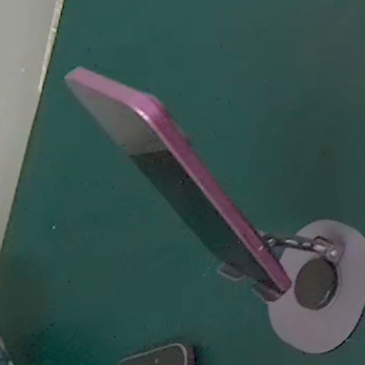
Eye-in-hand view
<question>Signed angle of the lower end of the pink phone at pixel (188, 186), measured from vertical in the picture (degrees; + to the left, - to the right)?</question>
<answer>-40</answer>
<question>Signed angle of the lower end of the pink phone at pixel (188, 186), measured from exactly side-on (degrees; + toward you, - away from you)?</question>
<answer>-32</answer>
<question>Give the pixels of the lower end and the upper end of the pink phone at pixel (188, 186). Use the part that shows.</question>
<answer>(280, 297) and (85, 61)</answer>
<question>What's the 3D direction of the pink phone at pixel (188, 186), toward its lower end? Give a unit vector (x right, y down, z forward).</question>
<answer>[0.53, 0.68, 0.51]</answer>
